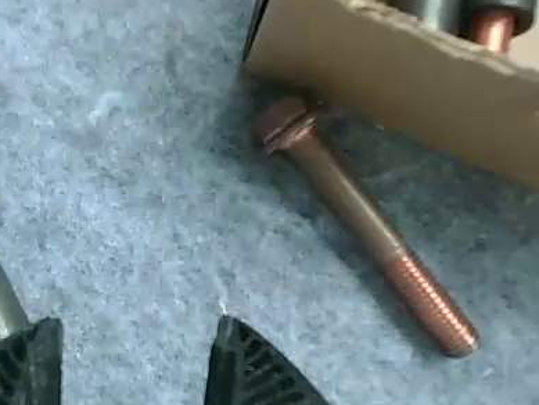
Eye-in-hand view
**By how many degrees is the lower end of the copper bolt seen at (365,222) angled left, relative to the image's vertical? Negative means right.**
-39

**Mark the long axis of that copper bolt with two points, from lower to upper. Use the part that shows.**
(470,353) and (272,105)

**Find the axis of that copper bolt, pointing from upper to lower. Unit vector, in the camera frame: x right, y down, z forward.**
[0.61, 0.80, 0.02]

